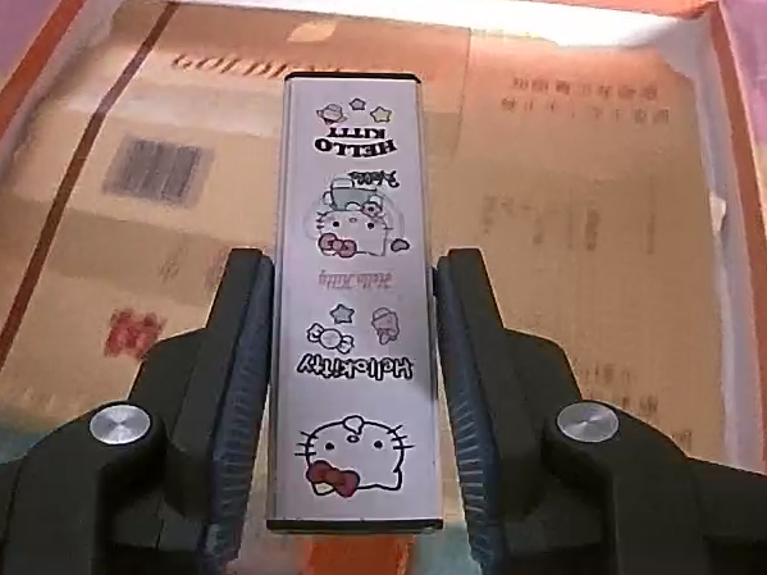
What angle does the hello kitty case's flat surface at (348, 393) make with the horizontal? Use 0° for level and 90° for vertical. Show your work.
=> Normal (right, down, forward): (0.06, -0.44, -0.90)
Up: (-0.02, -0.50, -0.86)
Result: 6 degrees
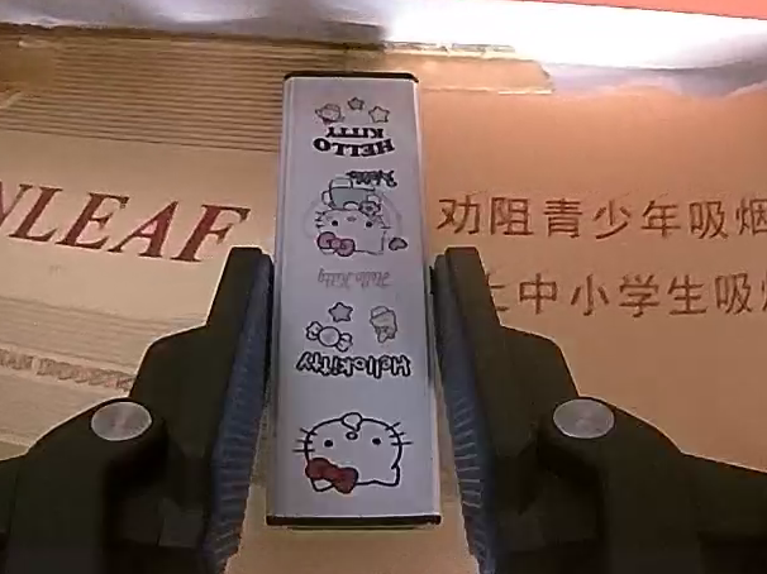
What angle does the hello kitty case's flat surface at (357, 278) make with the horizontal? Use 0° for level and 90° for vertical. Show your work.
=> Normal (right, down, forward): (0.04, -0.30, -0.95)
Up: (-0.01, -0.22, -0.98)
Result: 5 degrees
